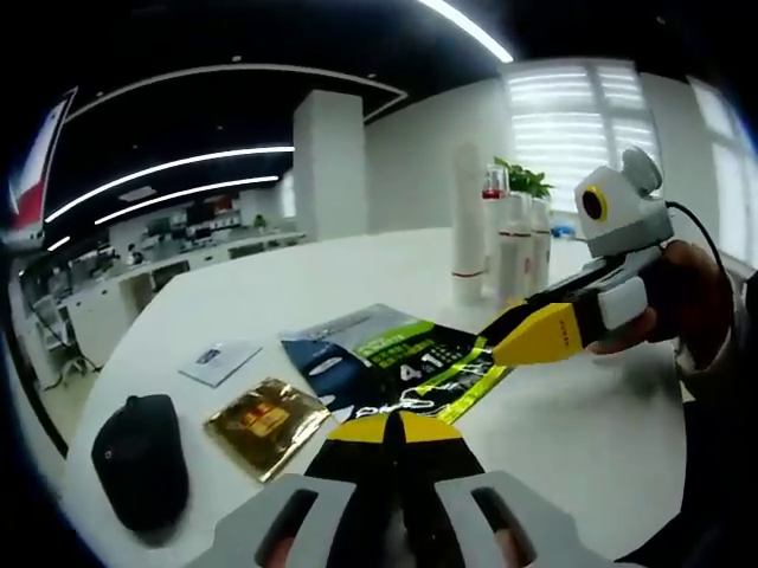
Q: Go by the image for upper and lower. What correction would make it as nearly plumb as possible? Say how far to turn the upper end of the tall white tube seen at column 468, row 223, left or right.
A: 0 degrees
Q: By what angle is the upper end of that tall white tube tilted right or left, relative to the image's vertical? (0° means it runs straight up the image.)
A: 0 degrees
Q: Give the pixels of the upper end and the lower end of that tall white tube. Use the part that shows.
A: column 465, row 143 and column 466, row 304
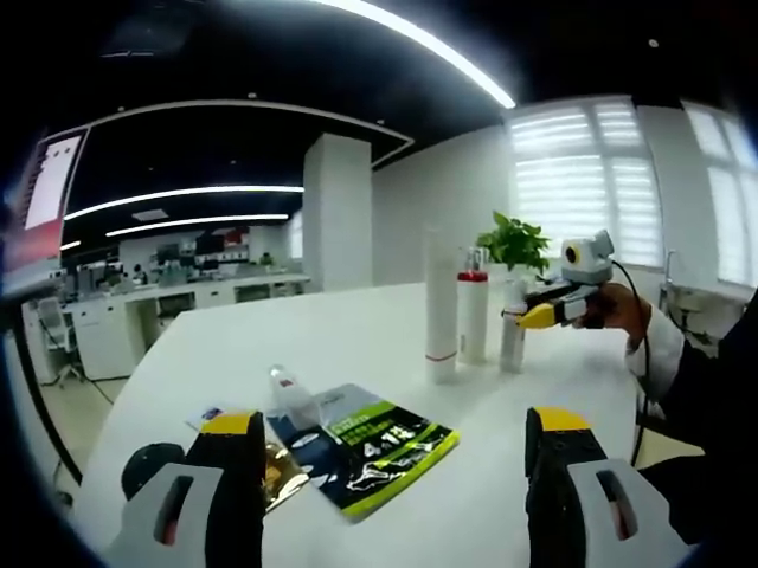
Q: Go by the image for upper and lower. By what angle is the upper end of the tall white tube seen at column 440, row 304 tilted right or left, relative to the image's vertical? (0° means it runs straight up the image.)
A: left by 2 degrees
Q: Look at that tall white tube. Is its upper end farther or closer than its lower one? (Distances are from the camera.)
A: closer
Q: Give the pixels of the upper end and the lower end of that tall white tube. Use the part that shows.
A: column 437, row 228 and column 441, row 381
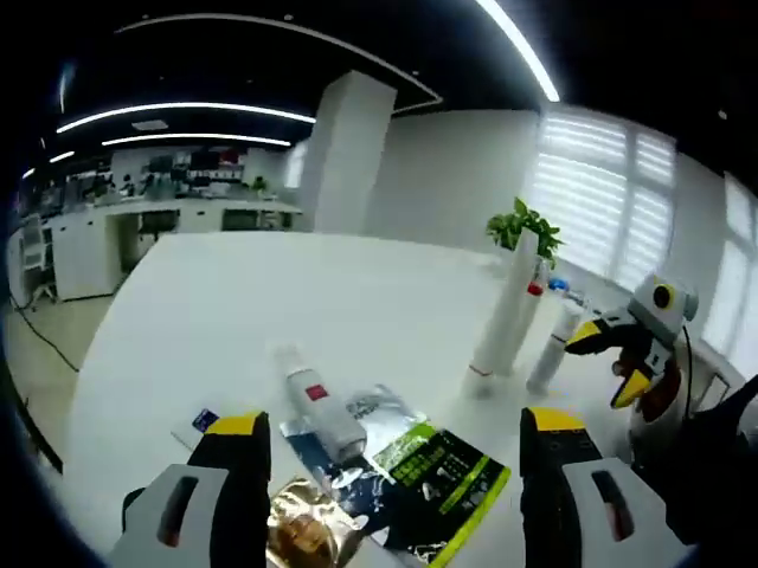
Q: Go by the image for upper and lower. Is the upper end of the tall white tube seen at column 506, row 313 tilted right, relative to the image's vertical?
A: yes
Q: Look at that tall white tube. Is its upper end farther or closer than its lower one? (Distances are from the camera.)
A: closer
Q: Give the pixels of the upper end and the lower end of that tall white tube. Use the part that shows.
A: column 533, row 231 and column 470, row 392
